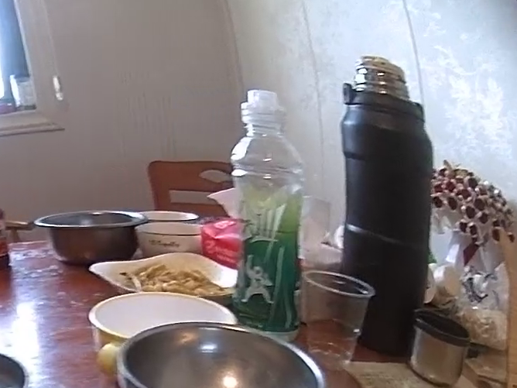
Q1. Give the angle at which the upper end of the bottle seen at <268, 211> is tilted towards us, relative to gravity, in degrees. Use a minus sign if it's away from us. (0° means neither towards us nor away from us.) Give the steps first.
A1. Ends: upper <263, 90>; lower <260, 333>
Axis, lower to upper (right, down, forward): (0.07, -1.00, 0.00)
Up: (0.06, -0.99, -0.08)
Result: -5

